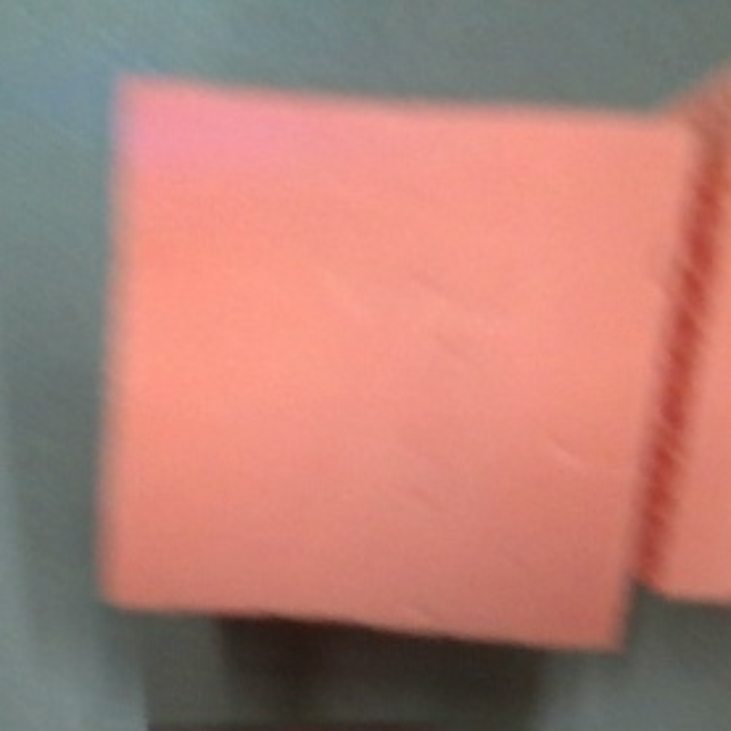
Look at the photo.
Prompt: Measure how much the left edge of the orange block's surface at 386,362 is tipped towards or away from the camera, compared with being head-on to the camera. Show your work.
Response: Normal (right, down, forward): [0.04, 0.07, -1.00]
Result: 3 degrees towards

